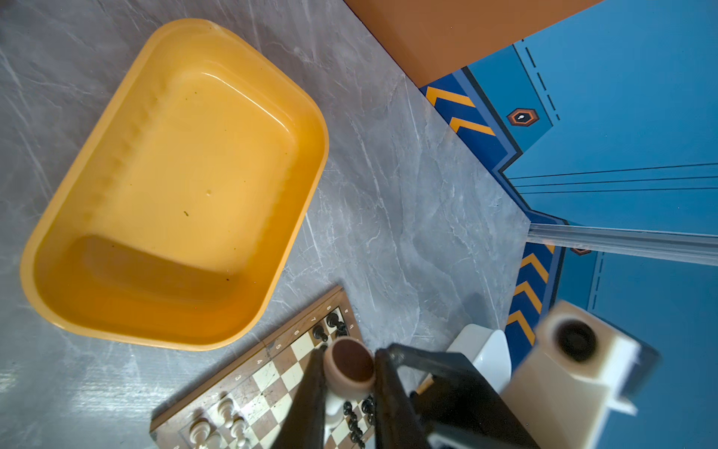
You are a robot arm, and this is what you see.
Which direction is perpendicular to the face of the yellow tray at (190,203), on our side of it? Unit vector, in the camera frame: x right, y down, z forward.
x=0.59, y=0.07, z=-0.81

